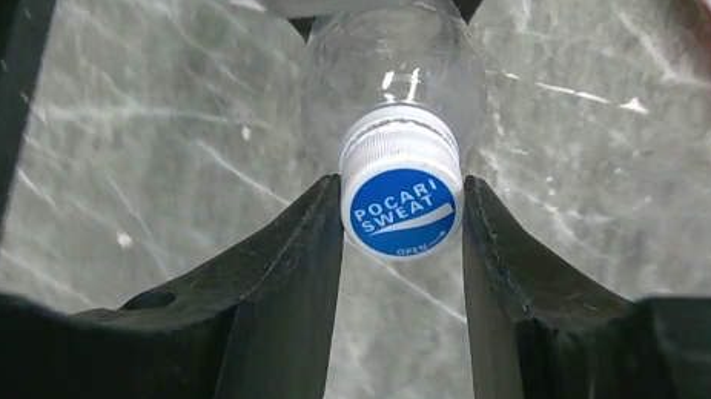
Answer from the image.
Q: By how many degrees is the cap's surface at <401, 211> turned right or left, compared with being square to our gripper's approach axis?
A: Right by 4 deg.
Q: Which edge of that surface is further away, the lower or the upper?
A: Lower.
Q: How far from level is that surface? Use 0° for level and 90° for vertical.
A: 21 deg.
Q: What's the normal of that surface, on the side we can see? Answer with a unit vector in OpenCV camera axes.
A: x=-0.05, y=0.50, z=-0.86
